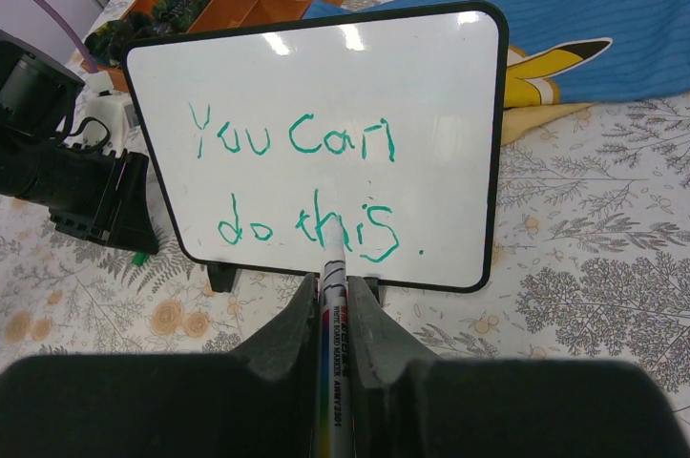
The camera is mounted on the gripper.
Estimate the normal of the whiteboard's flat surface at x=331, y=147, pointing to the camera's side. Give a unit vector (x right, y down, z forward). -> [-0.29, 0.50, -0.82]
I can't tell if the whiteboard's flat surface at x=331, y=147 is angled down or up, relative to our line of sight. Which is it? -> Down
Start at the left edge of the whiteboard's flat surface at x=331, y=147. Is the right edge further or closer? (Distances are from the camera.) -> Closer
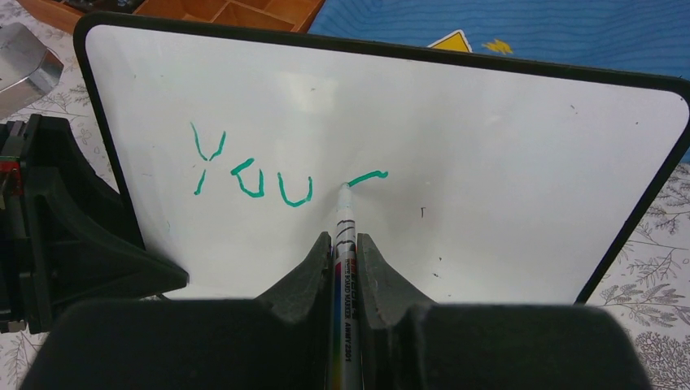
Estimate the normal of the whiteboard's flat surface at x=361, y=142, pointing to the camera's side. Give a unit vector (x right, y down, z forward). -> [-0.18, 0.52, -0.84]
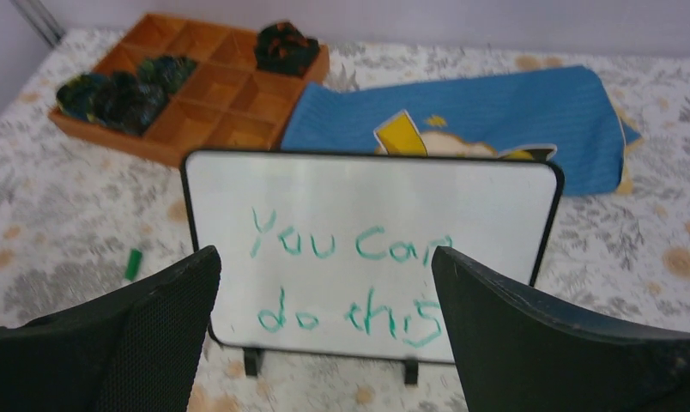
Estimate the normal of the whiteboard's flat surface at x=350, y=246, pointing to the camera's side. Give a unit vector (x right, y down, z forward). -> [-0.06, 0.41, -0.91]
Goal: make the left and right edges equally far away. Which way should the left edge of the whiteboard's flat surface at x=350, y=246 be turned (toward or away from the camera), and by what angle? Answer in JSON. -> {"turn": "toward", "degrees": 3}
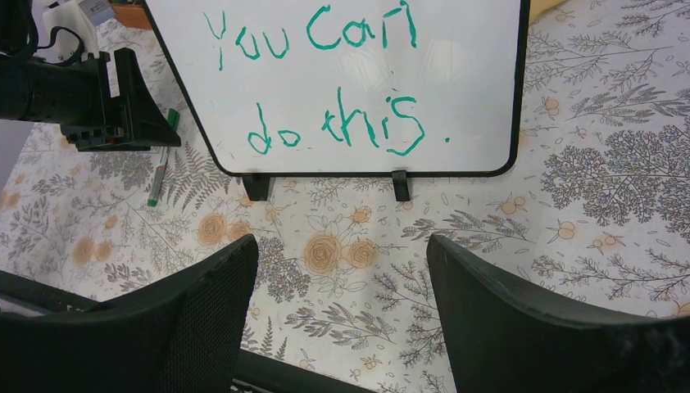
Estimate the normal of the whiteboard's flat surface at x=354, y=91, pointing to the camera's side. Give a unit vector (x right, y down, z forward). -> [-0.30, 0.59, -0.75]
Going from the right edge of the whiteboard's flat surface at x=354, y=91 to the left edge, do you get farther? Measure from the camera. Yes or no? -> Yes
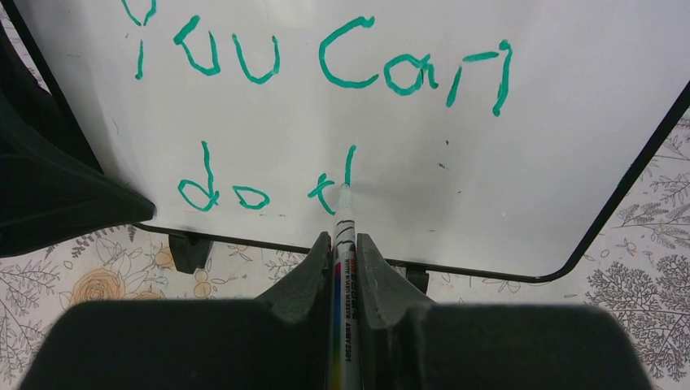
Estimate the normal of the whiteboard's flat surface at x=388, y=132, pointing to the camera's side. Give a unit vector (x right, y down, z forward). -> [-0.14, 0.62, -0.77]
